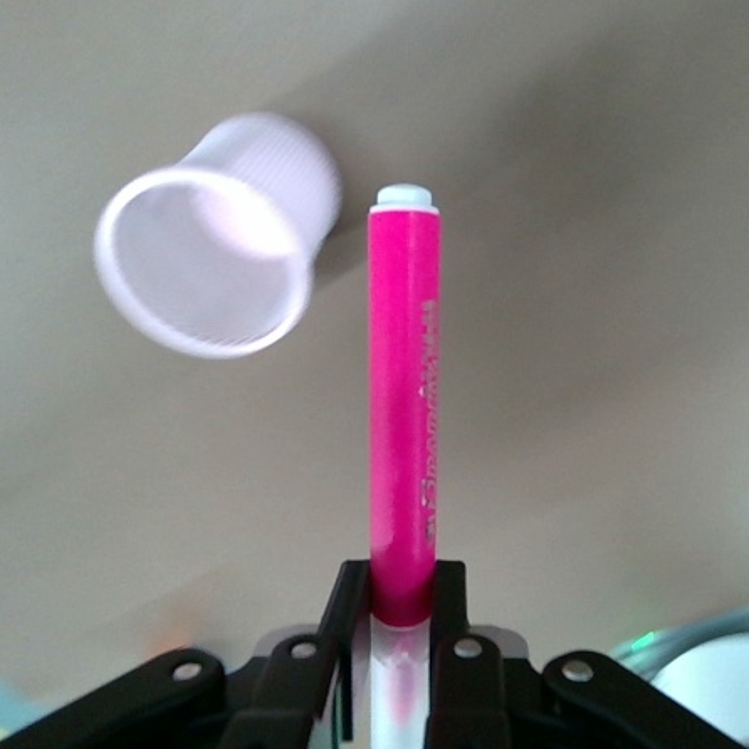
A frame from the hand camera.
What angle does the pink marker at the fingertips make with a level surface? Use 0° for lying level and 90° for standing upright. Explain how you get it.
Ends: lower (400,625); upper (409,185)
Axis, upper to lower (right, down, forward): [-0.01, 0.97, 0.26]
Up: [-0.11, 0.60, -0.79]
Result: 22 deg
